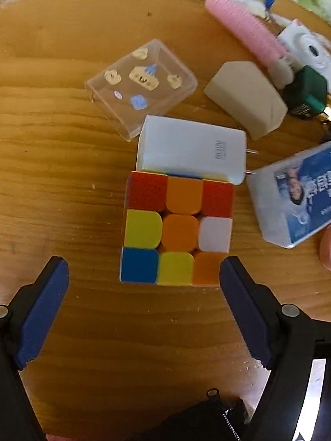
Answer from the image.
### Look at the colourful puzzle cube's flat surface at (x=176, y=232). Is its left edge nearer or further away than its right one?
nearer

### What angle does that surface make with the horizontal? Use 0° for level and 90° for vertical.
0 degrees

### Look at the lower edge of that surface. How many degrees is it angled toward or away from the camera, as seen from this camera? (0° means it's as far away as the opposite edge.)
7 degrees away

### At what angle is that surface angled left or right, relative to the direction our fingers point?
5 degrees right

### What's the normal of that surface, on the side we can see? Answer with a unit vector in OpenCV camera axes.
[0.19, 0.08, -0.98]

